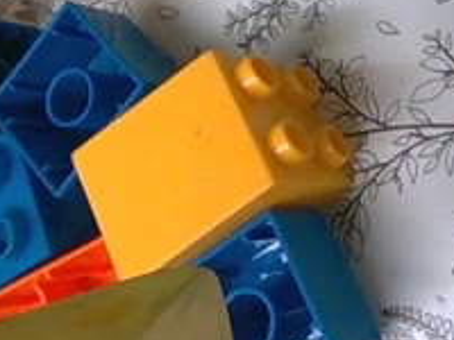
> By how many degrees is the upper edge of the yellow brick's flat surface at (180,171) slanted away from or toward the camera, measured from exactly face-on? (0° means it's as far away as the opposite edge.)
away by 3°
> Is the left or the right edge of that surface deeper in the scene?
left
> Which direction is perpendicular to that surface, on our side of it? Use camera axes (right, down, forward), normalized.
(-0.57, -0.04, -0.82)
